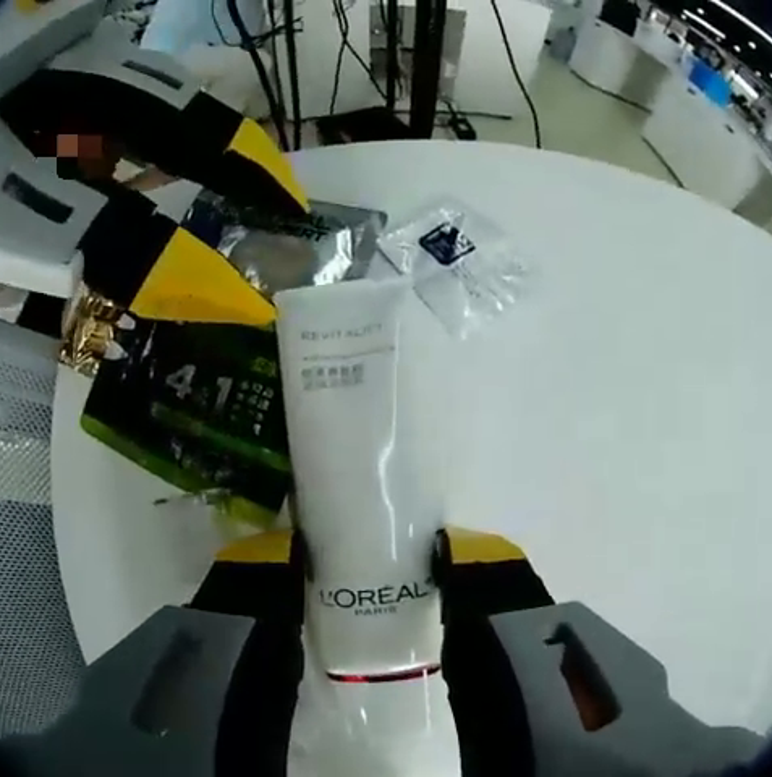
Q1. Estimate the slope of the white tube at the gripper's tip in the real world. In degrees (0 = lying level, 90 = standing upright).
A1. 9 deg

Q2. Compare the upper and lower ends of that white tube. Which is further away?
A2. upper

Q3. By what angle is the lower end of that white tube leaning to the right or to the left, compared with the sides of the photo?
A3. 7 deg right

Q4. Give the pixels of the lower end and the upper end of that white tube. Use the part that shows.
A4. <383, 680> and <334, 283>

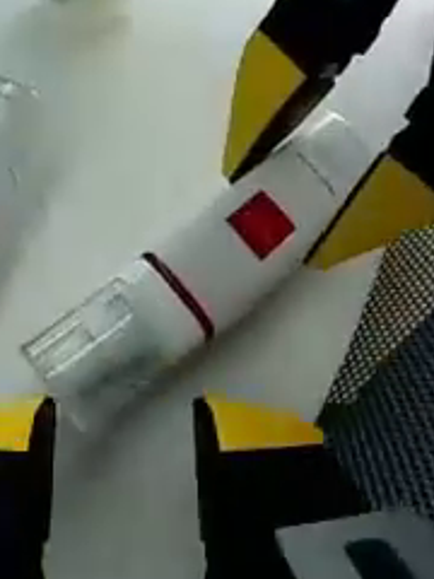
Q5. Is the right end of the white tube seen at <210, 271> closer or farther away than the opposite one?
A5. farther away

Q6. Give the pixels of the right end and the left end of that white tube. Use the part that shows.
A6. <358, 135> and <51, 396>

